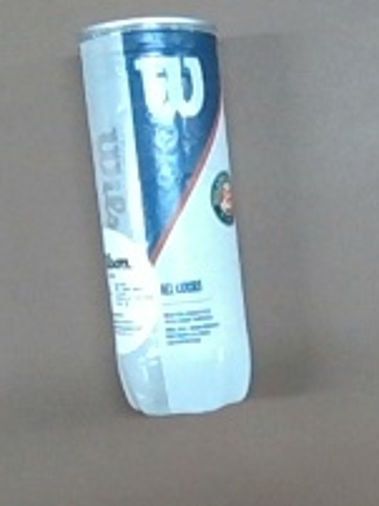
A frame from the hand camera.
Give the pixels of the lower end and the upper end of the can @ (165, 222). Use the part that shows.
(184, 412) and (145, 18)
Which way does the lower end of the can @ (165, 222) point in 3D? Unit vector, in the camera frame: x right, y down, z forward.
x=0.08, y=0.99, z=0.06
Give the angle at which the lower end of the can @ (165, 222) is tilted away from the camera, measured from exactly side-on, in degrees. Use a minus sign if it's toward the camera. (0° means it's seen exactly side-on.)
2
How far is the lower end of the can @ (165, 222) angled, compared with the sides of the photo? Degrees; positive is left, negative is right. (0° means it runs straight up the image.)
-6
